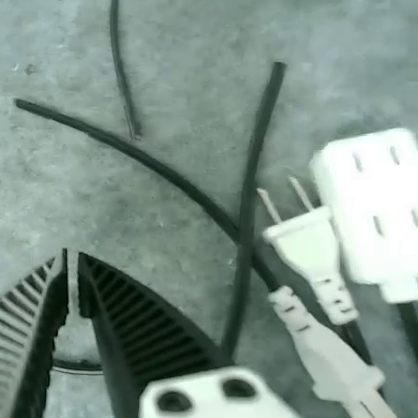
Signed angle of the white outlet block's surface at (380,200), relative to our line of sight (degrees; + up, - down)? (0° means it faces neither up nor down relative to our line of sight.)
7

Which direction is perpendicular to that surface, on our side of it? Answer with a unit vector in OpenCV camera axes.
(-0.03, -0.09, -1.00)

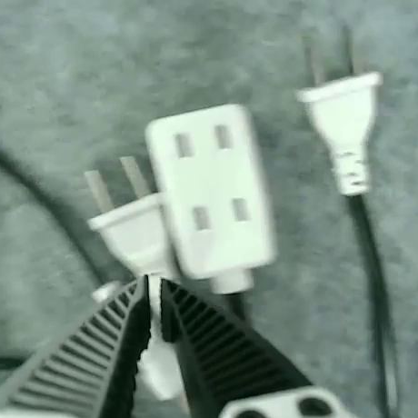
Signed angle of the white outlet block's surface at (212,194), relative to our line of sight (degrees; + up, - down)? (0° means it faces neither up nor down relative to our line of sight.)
-5

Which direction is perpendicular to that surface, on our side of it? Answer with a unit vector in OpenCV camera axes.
(0.06, 0.13, -0.99)

